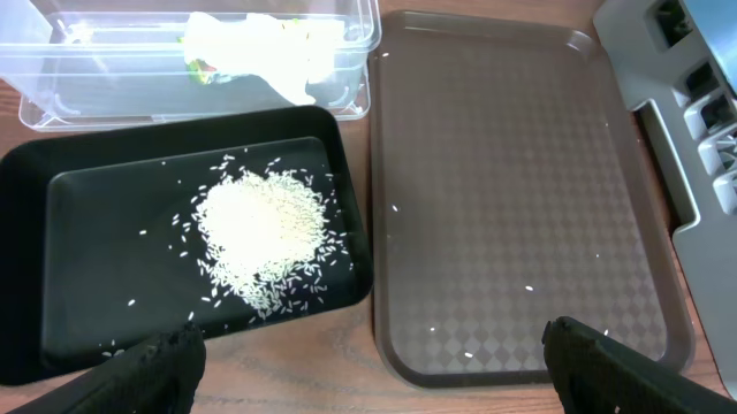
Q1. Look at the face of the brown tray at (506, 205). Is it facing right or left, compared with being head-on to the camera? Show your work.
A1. Normal (right, down, forward): (0.12, -0.35, -0.93)
Result: Right

